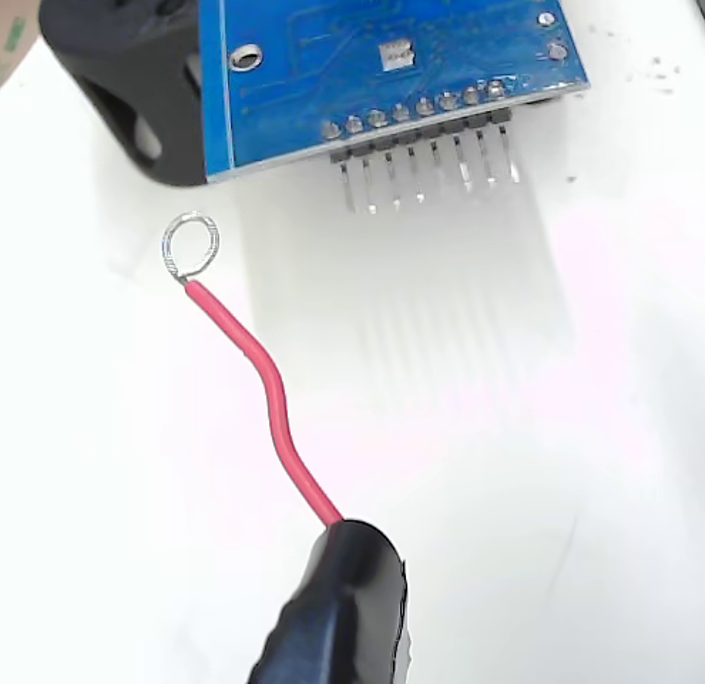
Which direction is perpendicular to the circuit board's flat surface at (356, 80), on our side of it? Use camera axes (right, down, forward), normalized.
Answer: x=-0.22, y=-0.37, z=-0.90
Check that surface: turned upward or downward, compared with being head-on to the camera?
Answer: Up
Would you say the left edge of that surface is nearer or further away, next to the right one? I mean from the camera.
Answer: Further away
